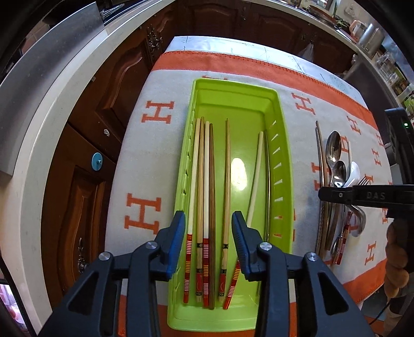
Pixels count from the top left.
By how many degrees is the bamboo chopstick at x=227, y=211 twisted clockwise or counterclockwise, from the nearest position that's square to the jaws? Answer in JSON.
{"direction": "CW", "degrees": 4}
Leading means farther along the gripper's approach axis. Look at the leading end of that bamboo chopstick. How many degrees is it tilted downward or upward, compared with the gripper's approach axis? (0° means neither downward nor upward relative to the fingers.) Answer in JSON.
{"direction": "up", "degrees": 57}
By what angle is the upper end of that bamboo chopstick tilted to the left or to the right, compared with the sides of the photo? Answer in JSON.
{"direction": "right", "degrees": 2}
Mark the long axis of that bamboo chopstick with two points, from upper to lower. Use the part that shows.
x=227, y=118 and x=221, y=302
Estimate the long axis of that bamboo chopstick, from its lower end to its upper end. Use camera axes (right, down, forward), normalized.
[0.05, -0.94, 0.34]
